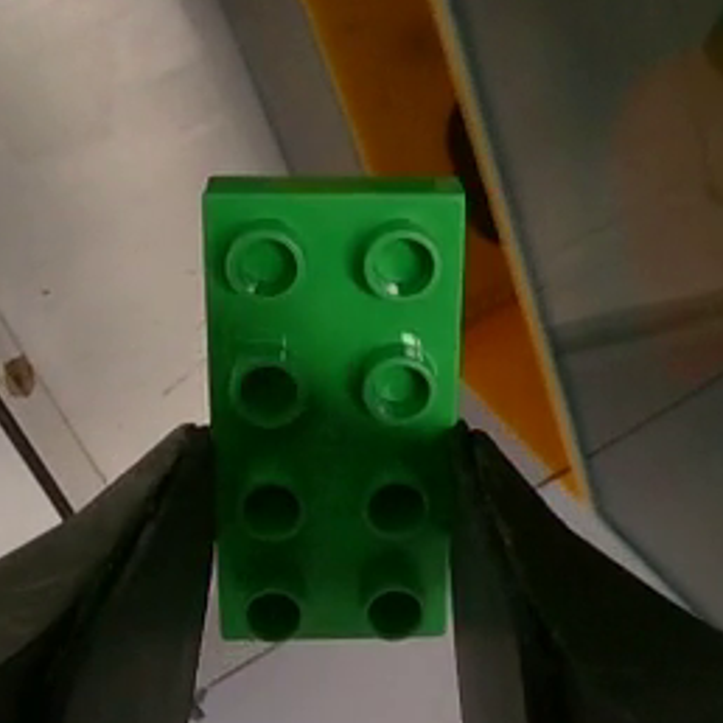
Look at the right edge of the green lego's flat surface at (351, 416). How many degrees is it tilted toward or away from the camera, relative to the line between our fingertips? 3° away
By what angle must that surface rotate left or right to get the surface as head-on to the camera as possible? Turn it 1° left
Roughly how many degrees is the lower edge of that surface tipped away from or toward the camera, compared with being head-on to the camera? 22° away
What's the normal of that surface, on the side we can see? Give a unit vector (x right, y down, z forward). (0.03, 0.34, -0.94)
